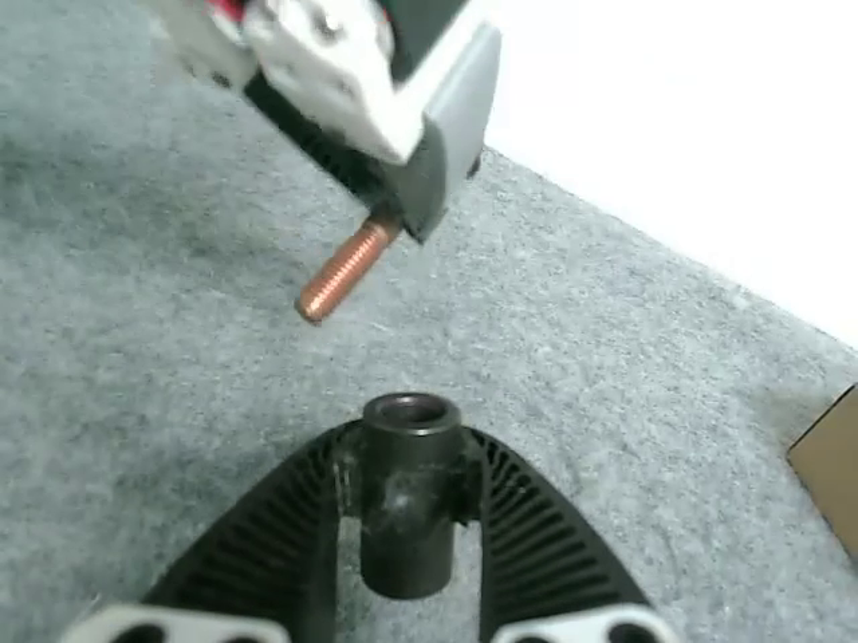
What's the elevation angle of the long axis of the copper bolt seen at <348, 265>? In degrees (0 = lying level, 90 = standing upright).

25 degrees.

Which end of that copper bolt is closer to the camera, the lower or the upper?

The lower end.

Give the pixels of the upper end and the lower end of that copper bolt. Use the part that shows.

<393, 213> and <303, 317>

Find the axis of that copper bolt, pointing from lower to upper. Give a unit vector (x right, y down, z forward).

x=0.54, y=-0.73, z=0.43

